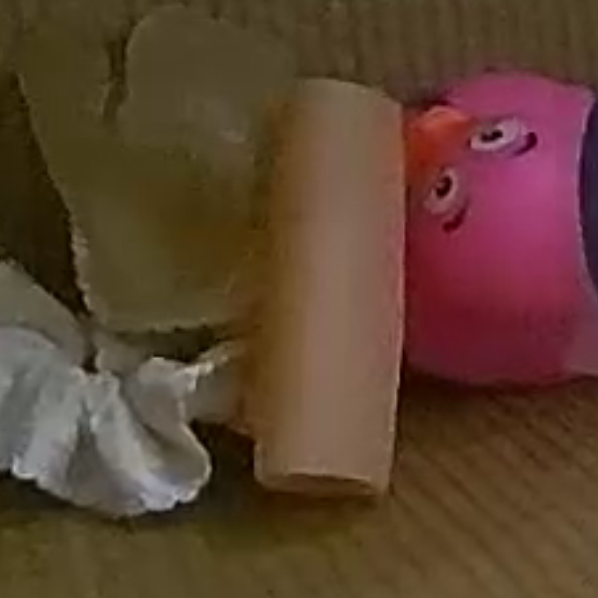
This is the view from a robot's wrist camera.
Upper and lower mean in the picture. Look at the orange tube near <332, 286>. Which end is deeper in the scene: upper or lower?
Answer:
the upper end
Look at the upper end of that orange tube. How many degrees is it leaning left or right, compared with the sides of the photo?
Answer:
right by 4 degrees
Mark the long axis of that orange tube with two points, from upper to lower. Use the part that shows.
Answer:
<343, 78> and <318, 492>
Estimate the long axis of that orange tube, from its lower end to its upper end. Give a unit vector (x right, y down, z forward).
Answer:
[0.06, -0.98, 0.18]
